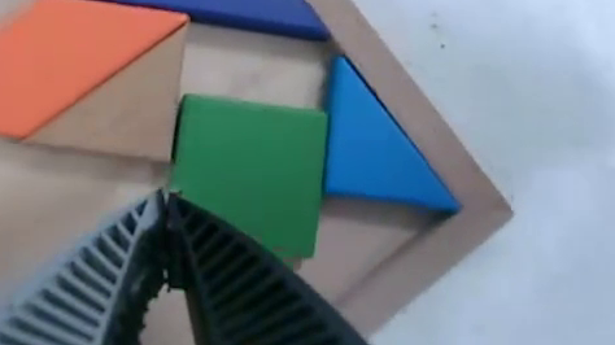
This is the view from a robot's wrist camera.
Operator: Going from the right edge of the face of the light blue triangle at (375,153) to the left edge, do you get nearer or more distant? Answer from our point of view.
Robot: nearer
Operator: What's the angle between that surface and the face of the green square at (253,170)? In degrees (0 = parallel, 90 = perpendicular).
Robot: 3°
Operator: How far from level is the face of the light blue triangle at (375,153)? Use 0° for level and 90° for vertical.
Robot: 2°
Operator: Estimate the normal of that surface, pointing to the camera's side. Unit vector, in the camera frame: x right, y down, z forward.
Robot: x=0.30, y=0.01, z=-0.95
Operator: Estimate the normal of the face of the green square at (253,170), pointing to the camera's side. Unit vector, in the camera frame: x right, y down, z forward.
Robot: x=0.26, y=0.04, z=-0.97
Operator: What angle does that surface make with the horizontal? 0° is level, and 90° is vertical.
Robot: 2°
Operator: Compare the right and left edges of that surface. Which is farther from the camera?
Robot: the right edge
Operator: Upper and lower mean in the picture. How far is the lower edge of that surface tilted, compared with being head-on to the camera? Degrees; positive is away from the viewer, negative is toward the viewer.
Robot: 2
